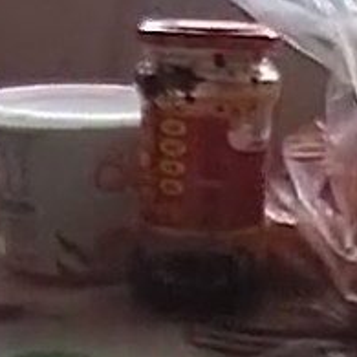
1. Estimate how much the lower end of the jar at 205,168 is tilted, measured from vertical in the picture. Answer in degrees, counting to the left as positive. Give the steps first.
Ends: lower 195,317; upper 215,20
Result: 4
